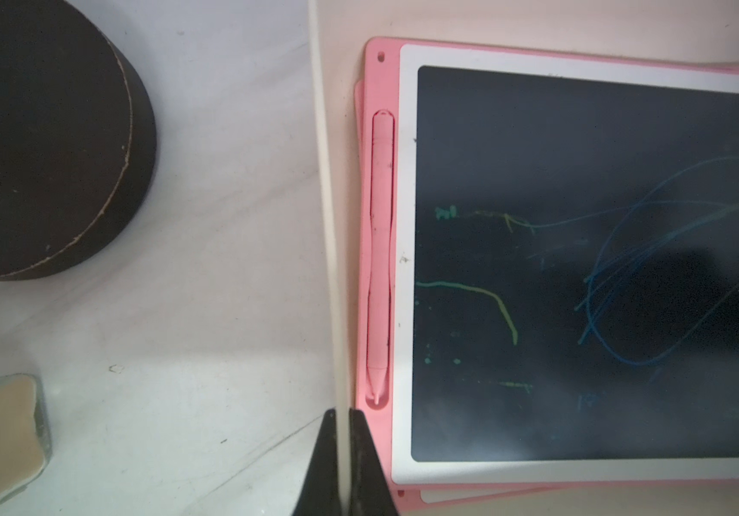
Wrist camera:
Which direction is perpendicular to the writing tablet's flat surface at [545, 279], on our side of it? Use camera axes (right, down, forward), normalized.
[0.18, -0.03, -0.98]
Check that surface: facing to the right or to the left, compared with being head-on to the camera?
right
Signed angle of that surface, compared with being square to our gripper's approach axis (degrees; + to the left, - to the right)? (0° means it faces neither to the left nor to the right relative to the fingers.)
-5
